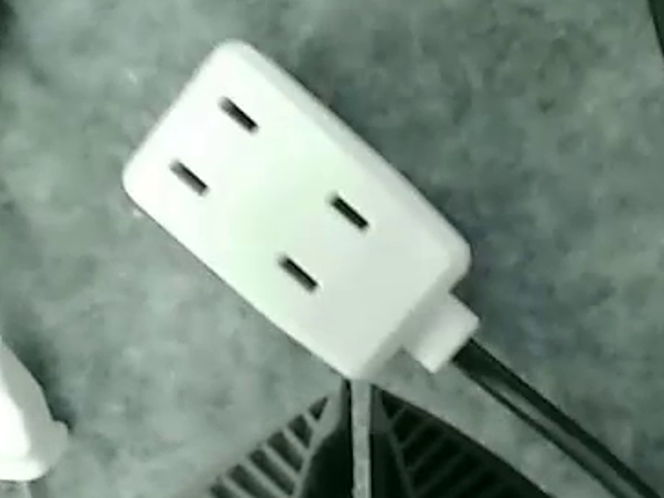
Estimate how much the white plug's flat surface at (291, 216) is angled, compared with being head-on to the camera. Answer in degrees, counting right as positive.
-14
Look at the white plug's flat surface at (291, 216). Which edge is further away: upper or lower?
the lower edge
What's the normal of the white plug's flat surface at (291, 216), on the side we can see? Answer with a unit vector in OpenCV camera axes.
x=-0.20, y=0.17, z=-0.96
